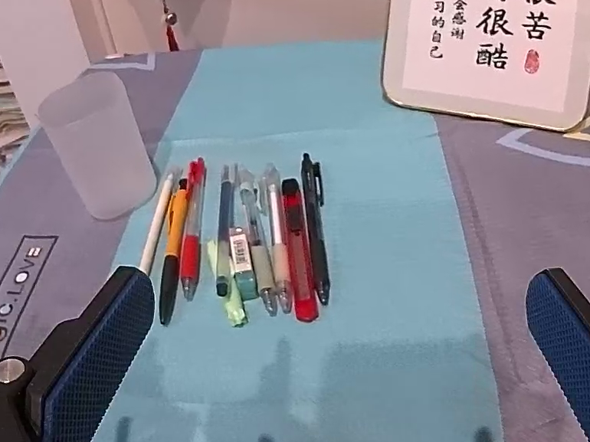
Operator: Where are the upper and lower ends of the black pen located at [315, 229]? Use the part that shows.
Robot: [308, 153] and [323, 305]
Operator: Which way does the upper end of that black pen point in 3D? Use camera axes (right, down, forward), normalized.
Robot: [-0.04, -0.73, 0.68]
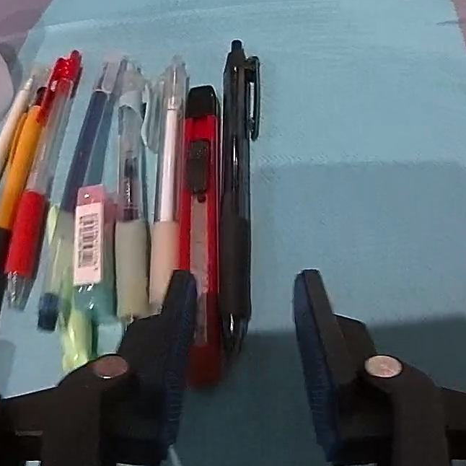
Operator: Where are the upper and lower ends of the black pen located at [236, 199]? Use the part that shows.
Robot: [244, 40] and [230, 357]
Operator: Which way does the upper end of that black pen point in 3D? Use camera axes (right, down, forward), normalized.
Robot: [0.04, -0.91, 0.42]
